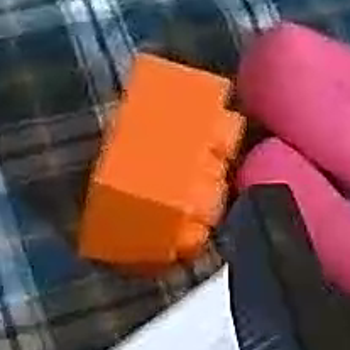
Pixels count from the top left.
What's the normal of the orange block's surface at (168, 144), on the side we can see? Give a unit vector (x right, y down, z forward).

x=0.22, y=-0.44, z=-0.87

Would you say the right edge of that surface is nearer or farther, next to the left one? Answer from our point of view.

farther

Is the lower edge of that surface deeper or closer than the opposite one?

closer

